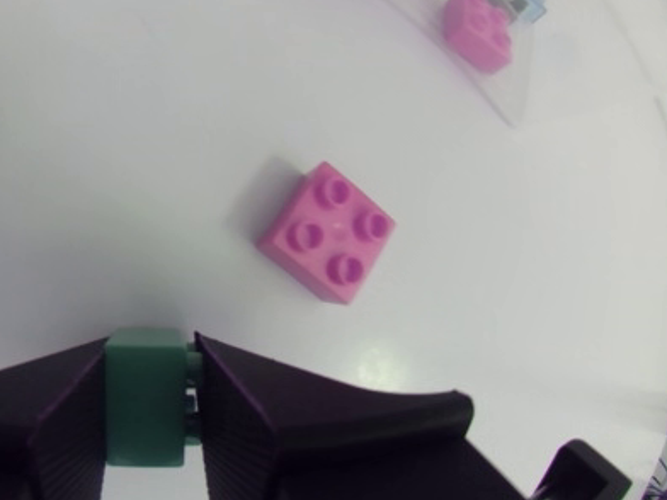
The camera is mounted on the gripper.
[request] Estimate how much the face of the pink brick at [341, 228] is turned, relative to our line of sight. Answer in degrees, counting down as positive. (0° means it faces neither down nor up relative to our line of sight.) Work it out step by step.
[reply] Normal (right, down, forward): (0.38, -0.05, -0.92)
Result: -6
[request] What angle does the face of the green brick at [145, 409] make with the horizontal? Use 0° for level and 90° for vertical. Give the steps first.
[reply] Normal (right, down, forward): (0.43, 0.01, -0.90)
Up: (0.41, -0.07, -0.91)
Result: 5°
